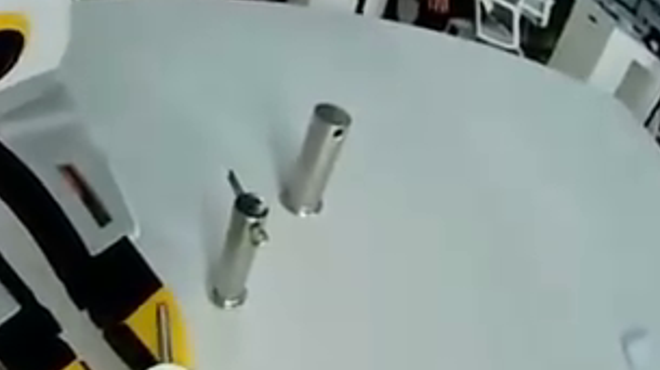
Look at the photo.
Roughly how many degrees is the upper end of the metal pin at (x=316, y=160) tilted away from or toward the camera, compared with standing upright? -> 0 degrees
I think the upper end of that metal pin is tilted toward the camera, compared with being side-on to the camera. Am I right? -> yes
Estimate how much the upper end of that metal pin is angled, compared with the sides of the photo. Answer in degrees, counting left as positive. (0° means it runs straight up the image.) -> -22
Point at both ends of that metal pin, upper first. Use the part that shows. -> (x=337, y=106) and (x=294, y=214)
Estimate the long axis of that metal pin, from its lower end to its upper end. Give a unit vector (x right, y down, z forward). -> [0.34, -0.71, -0.62]
